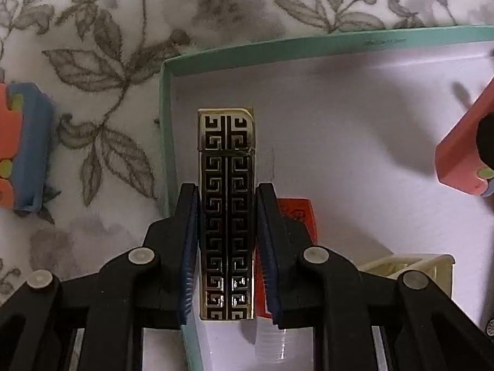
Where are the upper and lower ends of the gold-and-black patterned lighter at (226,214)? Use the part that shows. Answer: (226,108) and (226,320)
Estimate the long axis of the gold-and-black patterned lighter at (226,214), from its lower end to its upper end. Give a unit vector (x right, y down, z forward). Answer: (0.00, -1.00, -0.06)
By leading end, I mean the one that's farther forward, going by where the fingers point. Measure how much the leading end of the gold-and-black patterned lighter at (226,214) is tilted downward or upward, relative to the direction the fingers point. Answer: Up by 65°
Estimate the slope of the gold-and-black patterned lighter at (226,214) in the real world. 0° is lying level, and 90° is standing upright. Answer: 11°
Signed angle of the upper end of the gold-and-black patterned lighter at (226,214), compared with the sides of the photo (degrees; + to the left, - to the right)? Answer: 0
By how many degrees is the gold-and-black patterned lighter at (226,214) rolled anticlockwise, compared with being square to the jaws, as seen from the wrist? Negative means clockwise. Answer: 0
